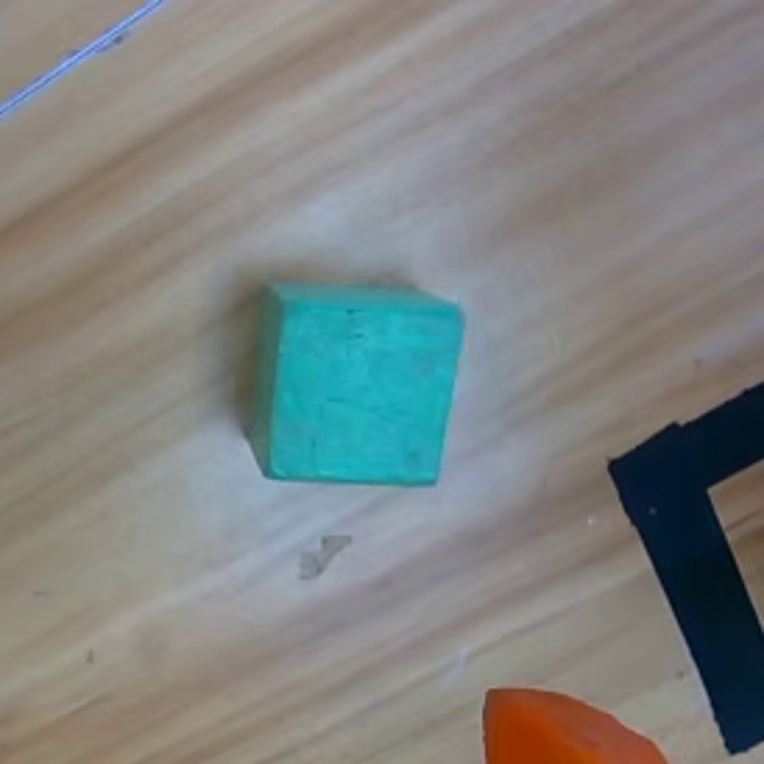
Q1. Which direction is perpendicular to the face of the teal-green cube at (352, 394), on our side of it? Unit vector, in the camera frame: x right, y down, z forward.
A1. x=0.21, y=0.15, z=-0.97

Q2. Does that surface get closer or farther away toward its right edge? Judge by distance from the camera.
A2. farther away

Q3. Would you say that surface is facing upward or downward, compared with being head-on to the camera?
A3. downward

